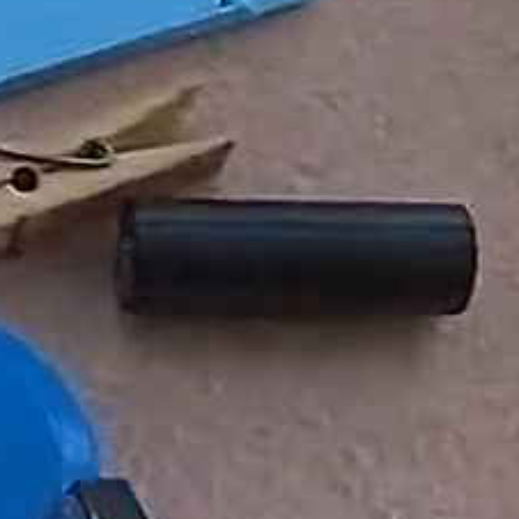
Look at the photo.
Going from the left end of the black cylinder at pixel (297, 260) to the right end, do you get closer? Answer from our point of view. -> no
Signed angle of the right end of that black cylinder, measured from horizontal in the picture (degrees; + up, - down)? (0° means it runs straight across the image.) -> 0
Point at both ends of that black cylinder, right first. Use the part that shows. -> (476, 259) and (116, 259)
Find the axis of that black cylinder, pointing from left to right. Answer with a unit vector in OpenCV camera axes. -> [0.97, 0.01, 0.25]
